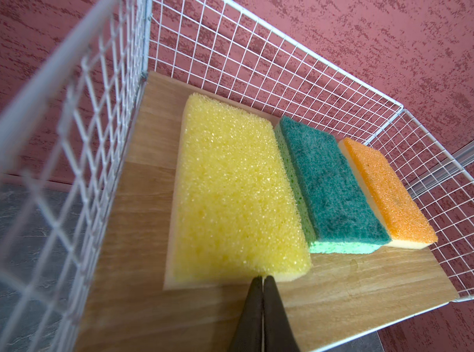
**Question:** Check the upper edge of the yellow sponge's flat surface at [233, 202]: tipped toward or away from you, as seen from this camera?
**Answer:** Away

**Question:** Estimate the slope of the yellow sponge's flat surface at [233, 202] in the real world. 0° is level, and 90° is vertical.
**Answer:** 2 degrees

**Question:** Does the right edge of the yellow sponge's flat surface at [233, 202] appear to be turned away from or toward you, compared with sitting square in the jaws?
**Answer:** Away

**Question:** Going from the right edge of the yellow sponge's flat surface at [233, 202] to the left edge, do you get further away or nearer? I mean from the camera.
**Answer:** Nearer

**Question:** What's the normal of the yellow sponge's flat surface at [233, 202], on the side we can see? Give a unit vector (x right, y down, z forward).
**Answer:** x=0.36, y=-0.58, z=-0.73

